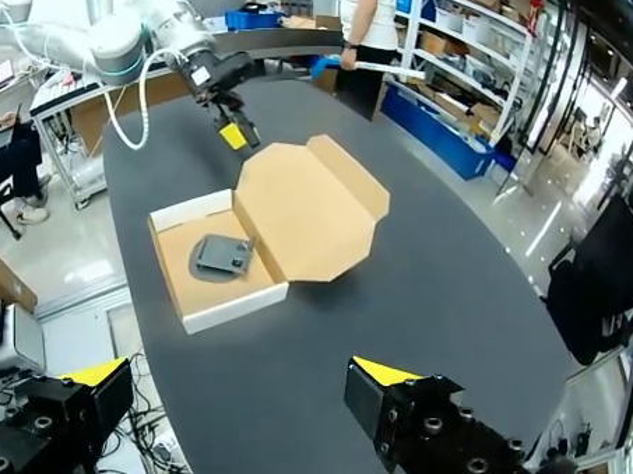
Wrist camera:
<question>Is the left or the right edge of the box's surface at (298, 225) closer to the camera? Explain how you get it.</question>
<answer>Normal (right, down, forward): [-0.18, -0.46, -0.87]
Result: right</answer>
